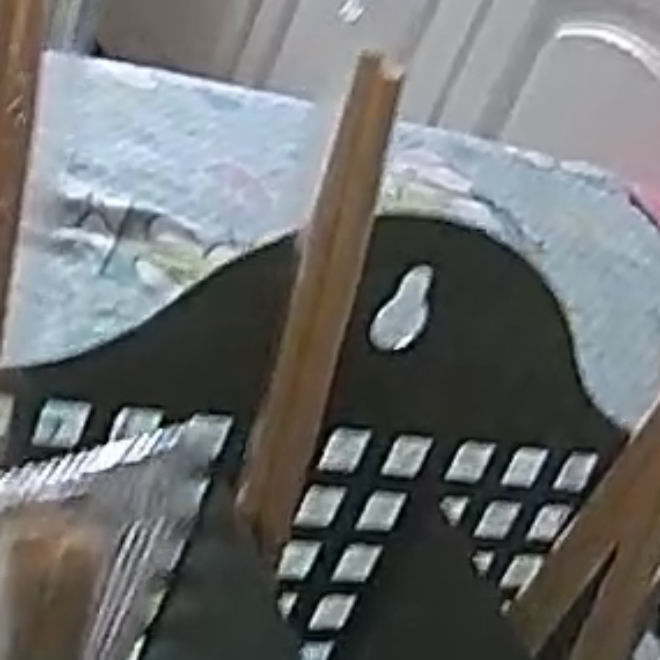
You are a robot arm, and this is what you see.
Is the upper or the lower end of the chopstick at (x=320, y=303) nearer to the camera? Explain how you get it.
Ends: lower (x=255, y=550); upper (x=382, y=54)
Axis, upper to lower (right, down, forward): (-0.22, 0.85, 0.48)
Result: upper
